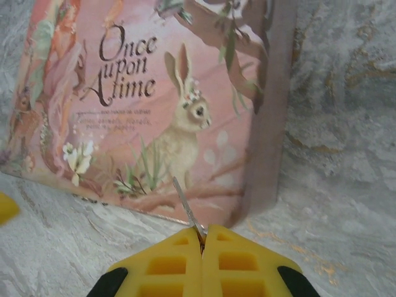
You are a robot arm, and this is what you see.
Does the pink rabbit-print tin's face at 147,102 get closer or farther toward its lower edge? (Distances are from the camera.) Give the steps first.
Normal (right, down, forward): x=-0.50, y=-0.14, z=-0.85
Result: Closer

